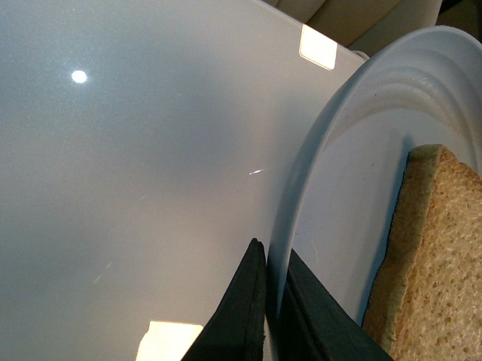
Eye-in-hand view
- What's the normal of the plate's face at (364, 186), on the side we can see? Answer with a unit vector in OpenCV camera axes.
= x=0.51, y=0.02, z=-0.86
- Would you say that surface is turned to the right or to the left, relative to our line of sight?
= right
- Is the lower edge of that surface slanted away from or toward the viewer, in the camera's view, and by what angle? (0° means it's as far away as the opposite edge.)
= 4 degrees away
